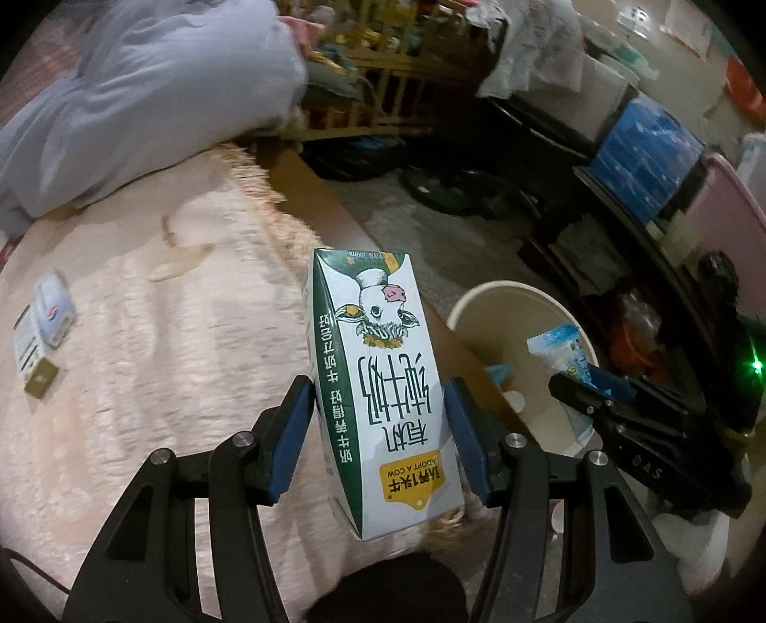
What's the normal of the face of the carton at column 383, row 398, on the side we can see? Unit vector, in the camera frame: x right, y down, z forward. x=0.30, y=-0.34, z=-0.89
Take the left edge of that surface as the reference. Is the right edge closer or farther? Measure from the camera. Farther.
